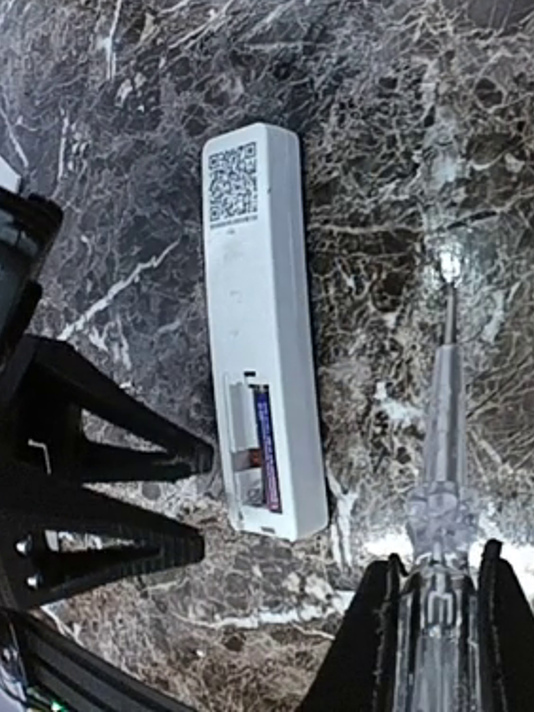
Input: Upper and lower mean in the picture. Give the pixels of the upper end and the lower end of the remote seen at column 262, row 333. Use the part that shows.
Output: column 256, row 123 and column 281, row 541
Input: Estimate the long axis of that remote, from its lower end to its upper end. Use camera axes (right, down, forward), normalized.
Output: [-0.06, -1.00, -0.06]
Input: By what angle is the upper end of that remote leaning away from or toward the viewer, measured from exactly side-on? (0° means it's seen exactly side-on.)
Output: 1° toward the viewer
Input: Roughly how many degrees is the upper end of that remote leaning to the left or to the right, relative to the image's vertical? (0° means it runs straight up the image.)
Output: 3° to the left
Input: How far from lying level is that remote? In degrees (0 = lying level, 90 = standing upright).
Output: 0°
